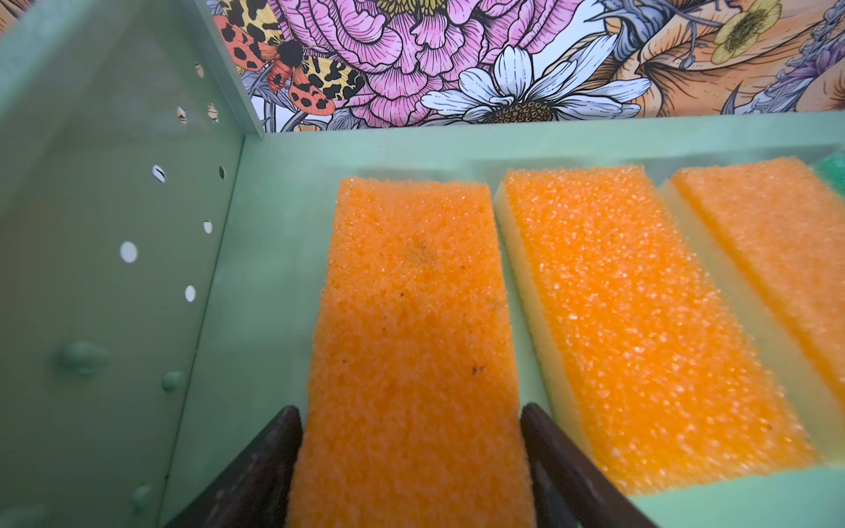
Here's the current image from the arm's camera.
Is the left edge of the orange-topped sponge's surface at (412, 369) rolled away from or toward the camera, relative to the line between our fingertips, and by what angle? 4° toward.
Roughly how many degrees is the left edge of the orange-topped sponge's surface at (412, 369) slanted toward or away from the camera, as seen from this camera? 5° toward.
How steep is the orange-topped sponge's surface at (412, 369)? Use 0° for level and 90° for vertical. 4°.
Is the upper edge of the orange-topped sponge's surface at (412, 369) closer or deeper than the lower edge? Deeper.
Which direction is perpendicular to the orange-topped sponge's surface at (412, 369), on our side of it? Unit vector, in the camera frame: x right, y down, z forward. x=0.11, y=-0.53, z=-0.84
